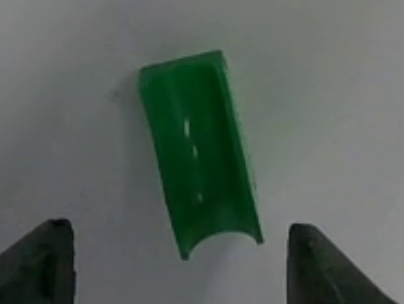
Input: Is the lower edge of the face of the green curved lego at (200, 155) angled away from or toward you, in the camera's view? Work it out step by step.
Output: Normal (right, down, forward): (0.03, 0.39, -0.92)
Result: Away from me
